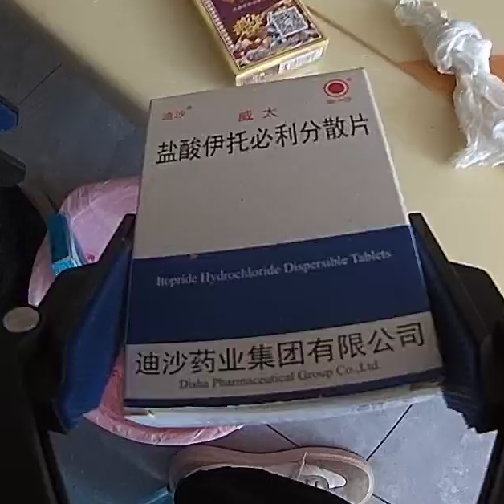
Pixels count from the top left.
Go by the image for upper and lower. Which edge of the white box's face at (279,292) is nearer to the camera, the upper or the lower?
The lower edge.

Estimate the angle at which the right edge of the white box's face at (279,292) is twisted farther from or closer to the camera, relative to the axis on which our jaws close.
5 deg closer to the camera.

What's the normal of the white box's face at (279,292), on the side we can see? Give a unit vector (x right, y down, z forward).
x=-0.12, y=-0.46, z=-0.88

